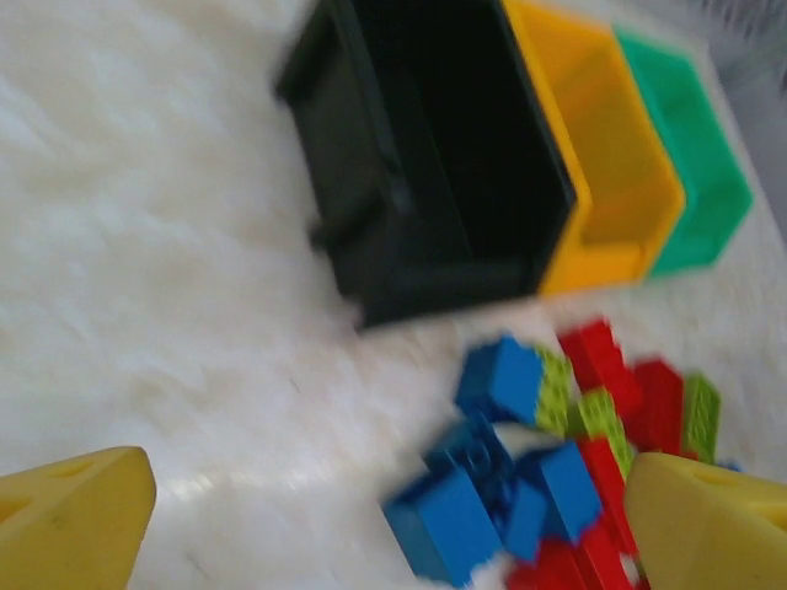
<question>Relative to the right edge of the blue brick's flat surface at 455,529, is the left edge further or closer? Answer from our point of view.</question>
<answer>closer</answer>
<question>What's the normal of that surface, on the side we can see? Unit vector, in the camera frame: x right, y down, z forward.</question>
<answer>[0.48, -0.30, -0.82]</answer>
